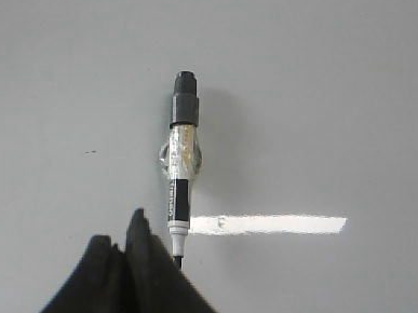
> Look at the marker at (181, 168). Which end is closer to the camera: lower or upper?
the lower end
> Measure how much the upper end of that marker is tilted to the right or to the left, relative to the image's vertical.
3° to the right
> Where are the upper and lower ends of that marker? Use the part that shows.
(186, 71) and (176, 266)
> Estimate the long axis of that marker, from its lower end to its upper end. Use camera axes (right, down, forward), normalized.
(0.04, -0.97, 0.26)
